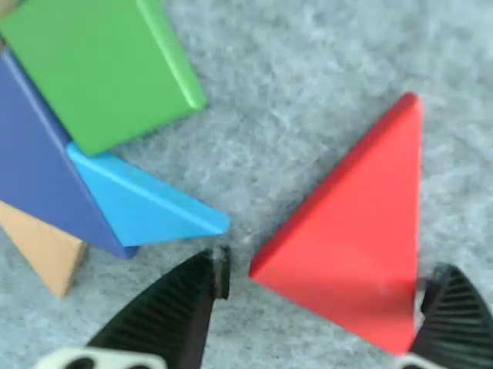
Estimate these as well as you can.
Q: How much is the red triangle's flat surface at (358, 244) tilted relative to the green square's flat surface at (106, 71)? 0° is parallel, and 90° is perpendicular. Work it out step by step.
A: Normal (right, down, forward): (-0.10, 0.49, -0.87)
Other normal: (-0.14, 0.48, -0.87)
Result: 3°.
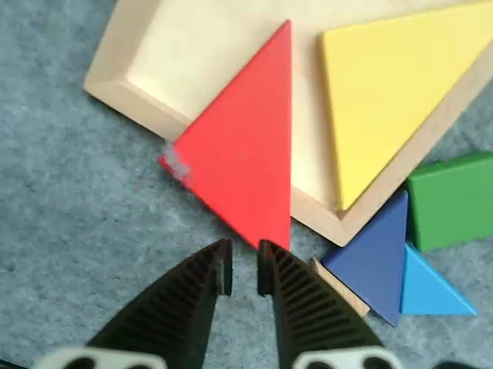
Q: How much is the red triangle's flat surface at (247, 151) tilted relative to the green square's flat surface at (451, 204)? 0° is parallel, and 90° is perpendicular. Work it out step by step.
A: Normal (right, down, forward): (0.05, 0.33, -0.94)
Other normal: (-0.03, 0.34, -0.94)
Result: 4°.
